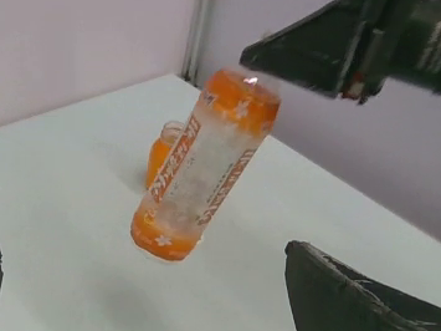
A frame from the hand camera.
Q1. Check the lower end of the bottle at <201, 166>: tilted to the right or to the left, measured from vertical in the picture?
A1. left

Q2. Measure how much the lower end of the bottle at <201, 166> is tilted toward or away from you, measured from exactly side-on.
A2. 27° away

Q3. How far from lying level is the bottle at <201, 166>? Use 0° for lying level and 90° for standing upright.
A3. 71°

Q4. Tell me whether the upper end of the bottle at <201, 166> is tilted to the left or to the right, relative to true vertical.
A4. right

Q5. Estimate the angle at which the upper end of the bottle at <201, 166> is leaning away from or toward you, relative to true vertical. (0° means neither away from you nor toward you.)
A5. 10° away

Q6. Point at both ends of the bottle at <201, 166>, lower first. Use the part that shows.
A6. <148, 252> and <257, 77>

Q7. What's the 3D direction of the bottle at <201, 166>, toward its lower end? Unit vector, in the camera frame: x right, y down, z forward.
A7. x=-0.49, y=0.77, z=0.41

